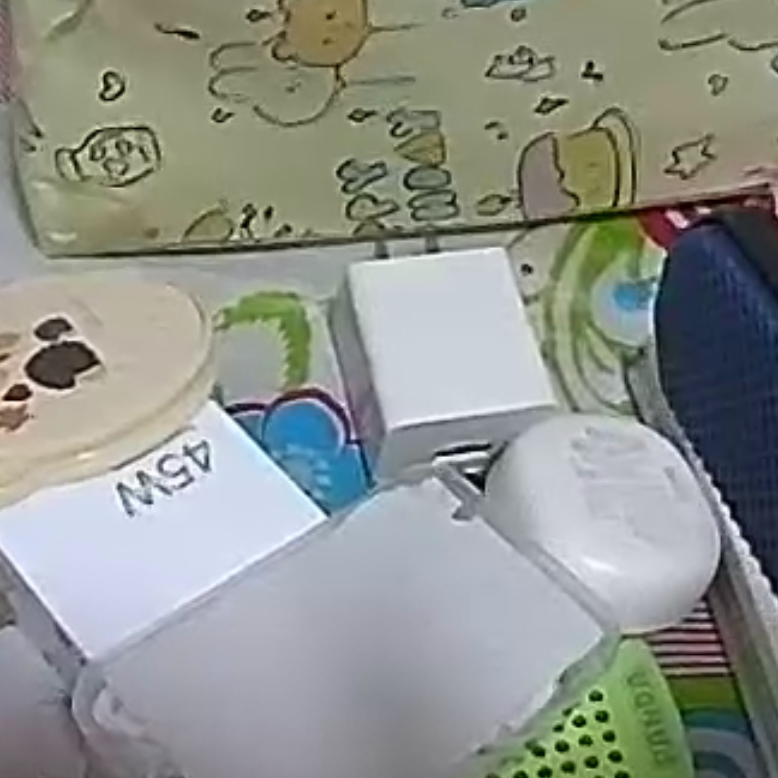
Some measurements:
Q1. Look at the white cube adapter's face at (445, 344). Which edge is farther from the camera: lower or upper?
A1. The upper edge

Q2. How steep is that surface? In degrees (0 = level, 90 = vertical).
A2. 4°

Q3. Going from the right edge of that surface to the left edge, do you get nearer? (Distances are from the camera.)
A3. Yep

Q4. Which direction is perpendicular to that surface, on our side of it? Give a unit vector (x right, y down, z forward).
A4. [0.11, -0.55, -0.83]

